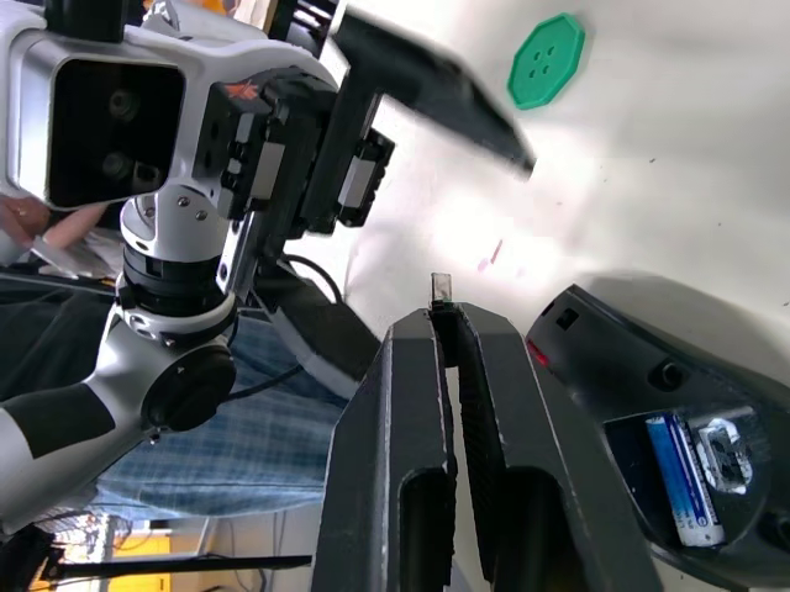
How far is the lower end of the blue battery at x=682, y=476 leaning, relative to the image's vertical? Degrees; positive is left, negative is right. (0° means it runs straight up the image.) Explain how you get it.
Ends: lower x=705, y=546; upper x=661, y=414
Result: -18

